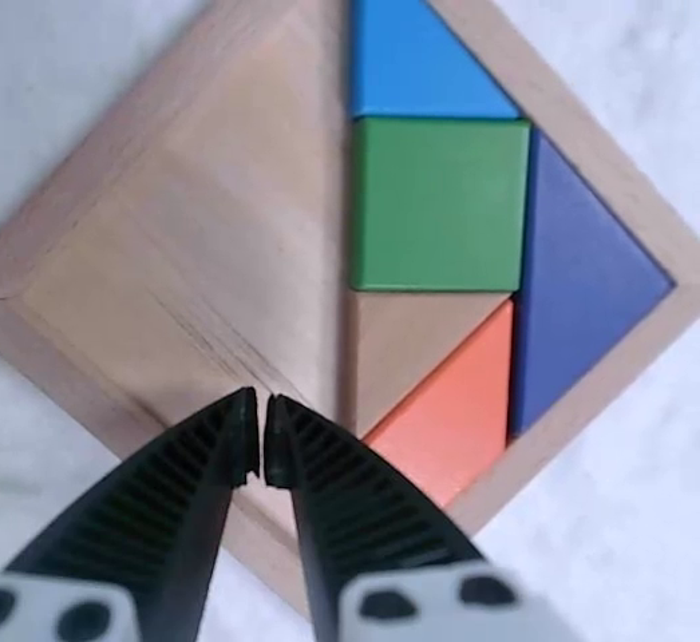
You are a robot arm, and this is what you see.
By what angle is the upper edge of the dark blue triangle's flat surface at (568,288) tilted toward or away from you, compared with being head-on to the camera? toward me by 5 degrees
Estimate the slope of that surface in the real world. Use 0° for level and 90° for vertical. 5 degrees
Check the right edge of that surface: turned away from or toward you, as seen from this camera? away from me
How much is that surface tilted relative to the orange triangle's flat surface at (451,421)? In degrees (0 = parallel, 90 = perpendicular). 1 degree
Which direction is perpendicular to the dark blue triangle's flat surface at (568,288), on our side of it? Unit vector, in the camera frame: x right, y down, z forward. x=0.20, y=0.13, z=-0.97
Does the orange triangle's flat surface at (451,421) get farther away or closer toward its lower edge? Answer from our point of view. farther away
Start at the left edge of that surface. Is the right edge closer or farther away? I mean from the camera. farther away
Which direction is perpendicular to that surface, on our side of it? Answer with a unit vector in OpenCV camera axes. x=0.19, y=0.15, z=-0.97
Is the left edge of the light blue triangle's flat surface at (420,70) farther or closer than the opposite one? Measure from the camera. closer
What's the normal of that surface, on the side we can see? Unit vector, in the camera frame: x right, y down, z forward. x=0.19, y=0.09, z=-0.98
